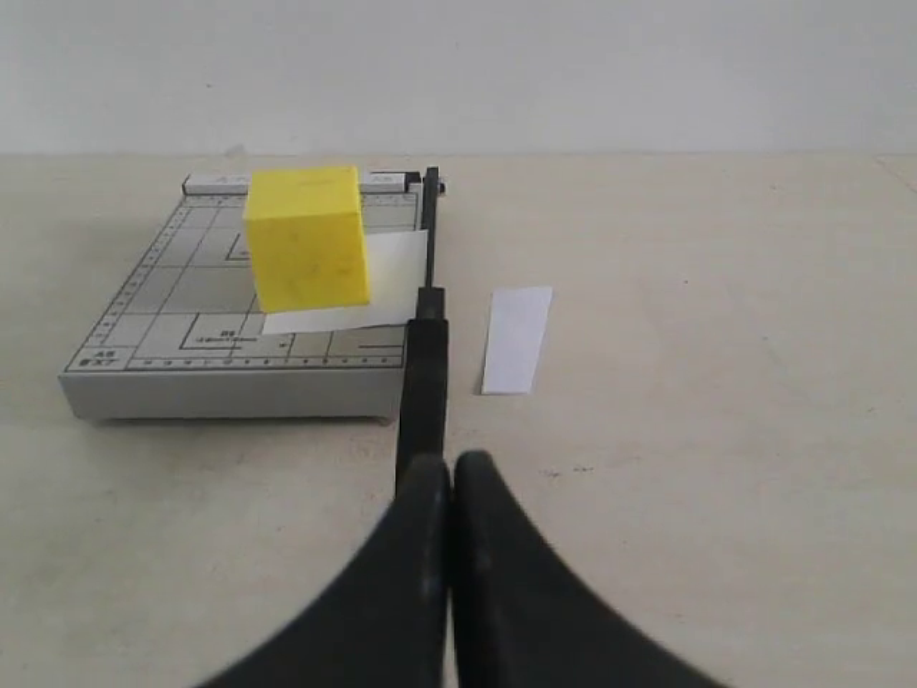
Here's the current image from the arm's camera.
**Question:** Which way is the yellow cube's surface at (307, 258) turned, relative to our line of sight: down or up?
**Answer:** down

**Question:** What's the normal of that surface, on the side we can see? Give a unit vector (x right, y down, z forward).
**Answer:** (0.15, 0.62, -0.77)

